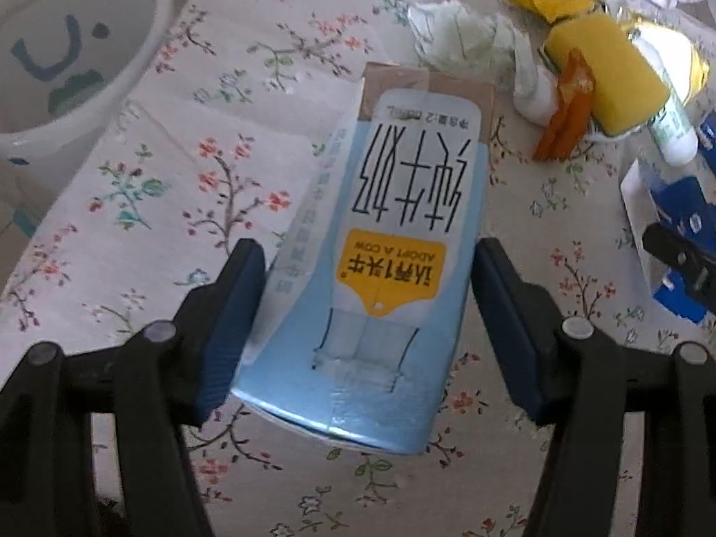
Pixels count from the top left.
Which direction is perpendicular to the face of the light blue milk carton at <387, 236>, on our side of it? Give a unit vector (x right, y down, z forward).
x=-0.11, y=-0.32, z=-0.94
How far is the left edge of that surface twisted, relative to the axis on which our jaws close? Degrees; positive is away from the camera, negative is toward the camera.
6
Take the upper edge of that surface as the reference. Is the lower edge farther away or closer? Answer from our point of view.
closer
